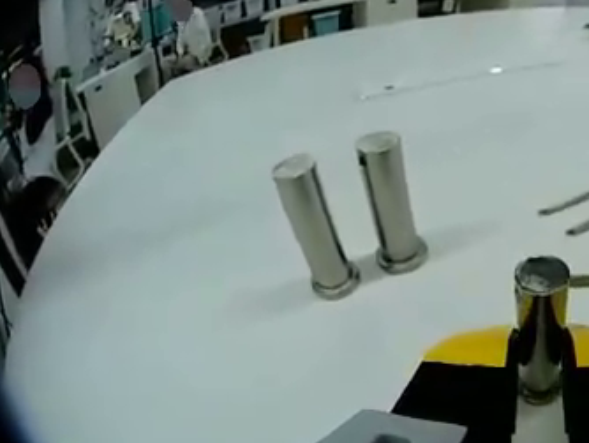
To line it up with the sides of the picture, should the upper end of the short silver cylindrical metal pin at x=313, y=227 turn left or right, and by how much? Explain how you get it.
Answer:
Ends: upper x=287, y=157; lower x=344, y=295
Result: turn it 22° right
